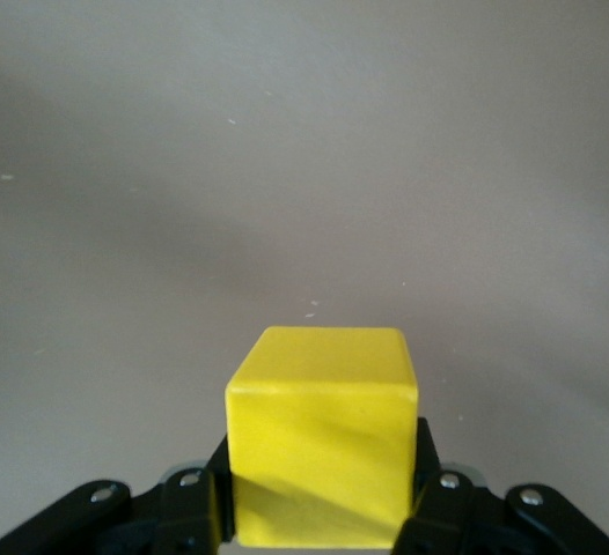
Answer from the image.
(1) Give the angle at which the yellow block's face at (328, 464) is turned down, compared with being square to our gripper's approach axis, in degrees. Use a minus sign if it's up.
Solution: 1
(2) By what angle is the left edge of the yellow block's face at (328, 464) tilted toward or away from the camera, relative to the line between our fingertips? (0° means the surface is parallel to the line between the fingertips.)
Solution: 0°
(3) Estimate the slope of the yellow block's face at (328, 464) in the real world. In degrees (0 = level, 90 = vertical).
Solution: 6°
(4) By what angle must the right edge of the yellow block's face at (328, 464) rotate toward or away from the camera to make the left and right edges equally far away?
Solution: turn it 4° away from the camera
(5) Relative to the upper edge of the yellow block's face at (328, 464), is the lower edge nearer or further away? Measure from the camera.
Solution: further away
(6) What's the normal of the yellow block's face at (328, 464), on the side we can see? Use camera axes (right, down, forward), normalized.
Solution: [-0.13, 0.14, -0.98]
